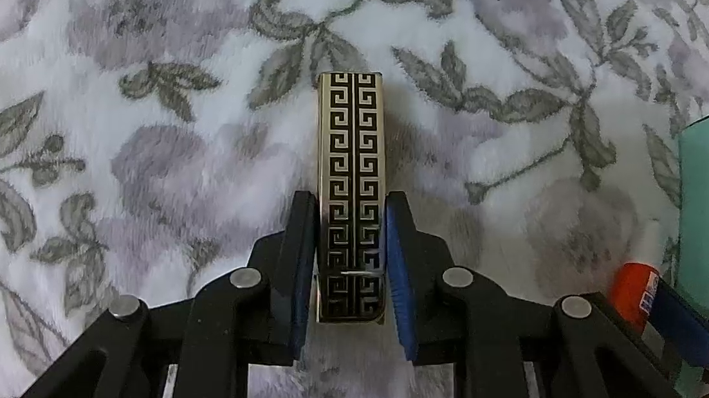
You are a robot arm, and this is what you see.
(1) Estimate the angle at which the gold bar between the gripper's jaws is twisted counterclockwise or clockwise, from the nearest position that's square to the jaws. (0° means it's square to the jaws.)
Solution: CW by 1 deg
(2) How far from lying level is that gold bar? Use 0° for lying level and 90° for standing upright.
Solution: 2 deg
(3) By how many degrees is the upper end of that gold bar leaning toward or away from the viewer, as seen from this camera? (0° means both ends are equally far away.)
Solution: Away by 6 deg
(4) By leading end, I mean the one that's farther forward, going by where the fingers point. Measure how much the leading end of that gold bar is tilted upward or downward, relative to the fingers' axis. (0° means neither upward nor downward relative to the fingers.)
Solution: Up by 56 deg
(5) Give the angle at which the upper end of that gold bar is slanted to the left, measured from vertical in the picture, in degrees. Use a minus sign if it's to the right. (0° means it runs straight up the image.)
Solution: -1
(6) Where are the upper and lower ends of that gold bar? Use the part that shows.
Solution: x=352, y=71 and x=350, y=323
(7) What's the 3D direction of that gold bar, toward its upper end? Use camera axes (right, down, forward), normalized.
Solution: [0.01, -1.00, 0.09]
